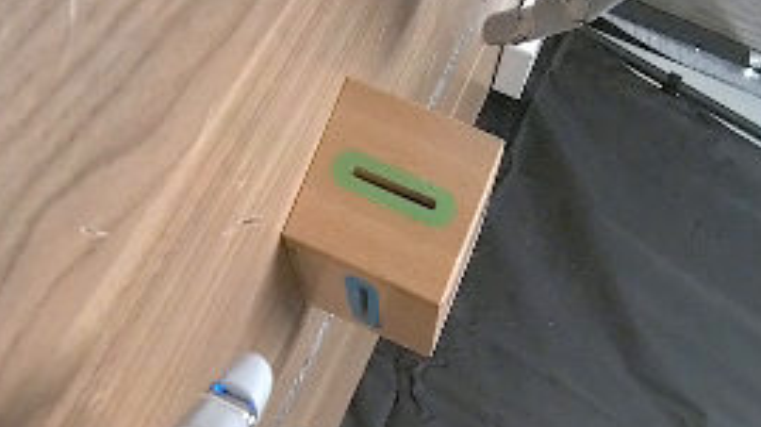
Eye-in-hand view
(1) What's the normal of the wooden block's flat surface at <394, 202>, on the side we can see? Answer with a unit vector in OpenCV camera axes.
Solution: [-0.01, -0.50, -0.87]
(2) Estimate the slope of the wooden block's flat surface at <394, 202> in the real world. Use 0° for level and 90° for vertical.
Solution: 89 degrees
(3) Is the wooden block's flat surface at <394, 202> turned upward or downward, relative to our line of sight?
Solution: upward
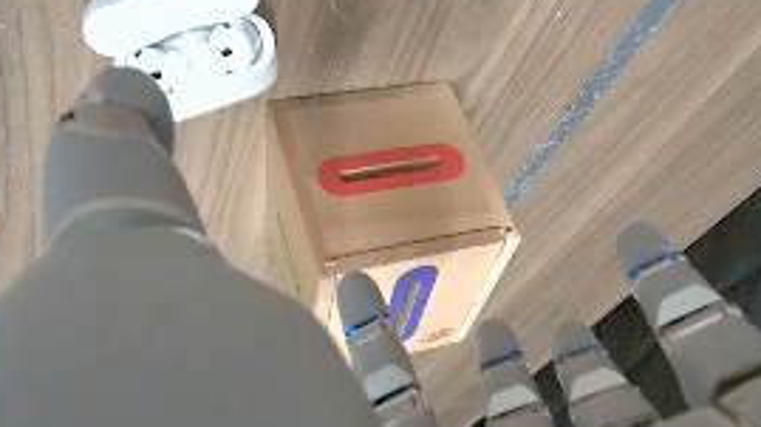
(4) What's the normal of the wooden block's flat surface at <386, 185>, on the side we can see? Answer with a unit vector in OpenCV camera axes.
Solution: [0.16, -0.61, -0.78]
